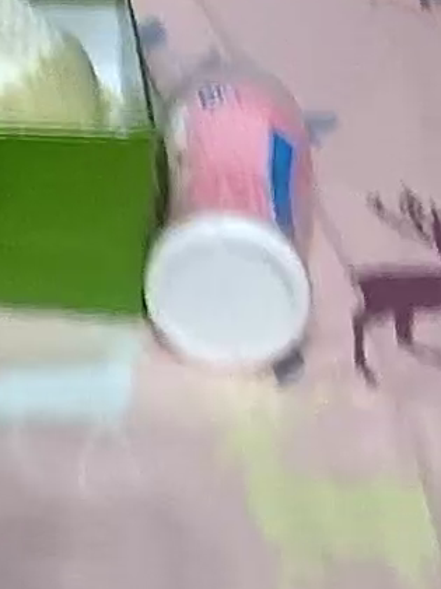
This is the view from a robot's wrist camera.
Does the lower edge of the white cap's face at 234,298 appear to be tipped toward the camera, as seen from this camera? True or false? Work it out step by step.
Normal (right, down, forward): [-0.08, 0.57, -0.82]
Result: False.
